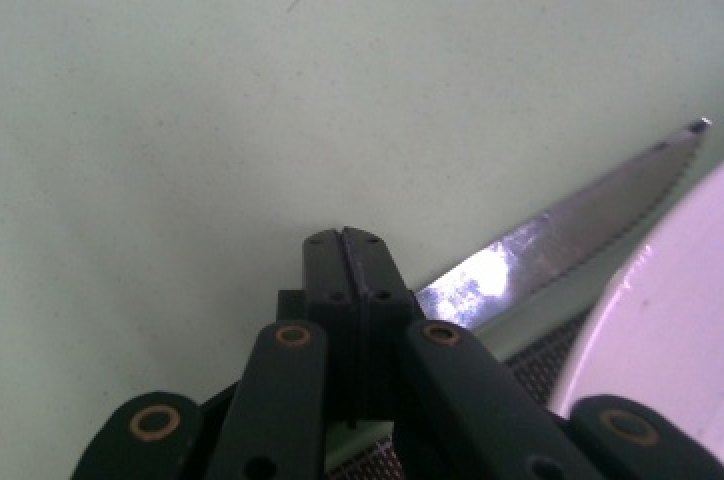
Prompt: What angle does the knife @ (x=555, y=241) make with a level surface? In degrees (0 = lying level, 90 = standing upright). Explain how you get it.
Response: Ends: right (x=721, y=131); left (x=432, y=324)
Axis, left to right (right, down, forward): (0.82, -0.58, 0.03)
Up: (0.02, -0.05, -1.00)
Result: 0°

